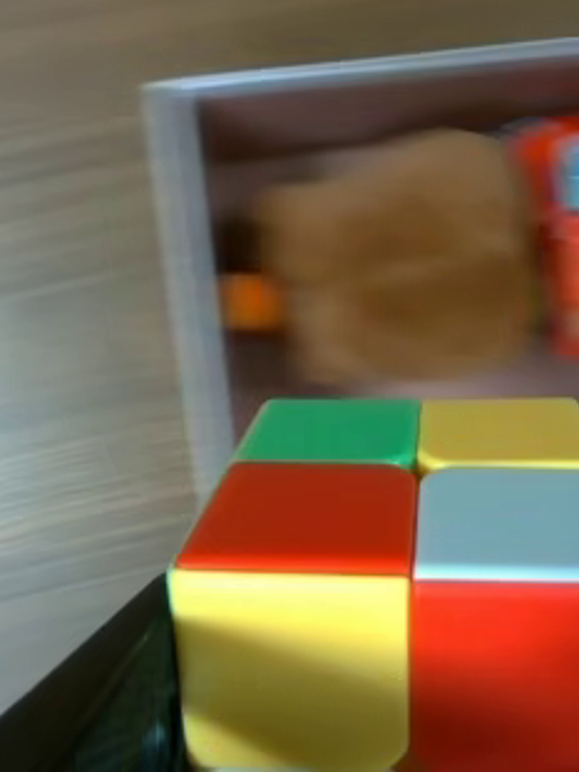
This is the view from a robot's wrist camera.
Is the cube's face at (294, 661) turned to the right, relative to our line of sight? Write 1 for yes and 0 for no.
0

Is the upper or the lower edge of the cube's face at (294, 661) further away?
lower

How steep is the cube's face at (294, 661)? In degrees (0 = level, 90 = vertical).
22 degrees

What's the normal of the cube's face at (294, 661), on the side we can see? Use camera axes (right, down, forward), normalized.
x=-0.17, y=0.34, z=-0.92

